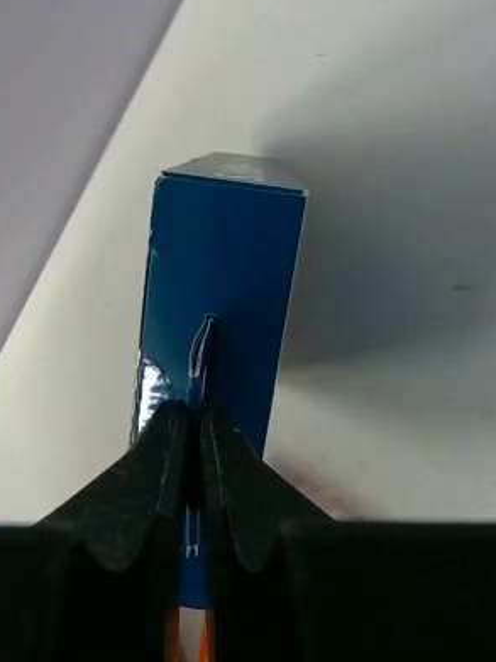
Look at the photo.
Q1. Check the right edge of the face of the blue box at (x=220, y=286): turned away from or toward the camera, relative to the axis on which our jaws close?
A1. Toward

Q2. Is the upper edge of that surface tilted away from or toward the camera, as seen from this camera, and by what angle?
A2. 7° toward

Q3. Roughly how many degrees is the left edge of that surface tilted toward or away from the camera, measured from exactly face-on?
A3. 11° away

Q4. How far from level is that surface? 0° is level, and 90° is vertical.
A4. 44°

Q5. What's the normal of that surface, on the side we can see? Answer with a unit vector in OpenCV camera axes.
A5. x=-0.15, y=0.18, z=-0.97

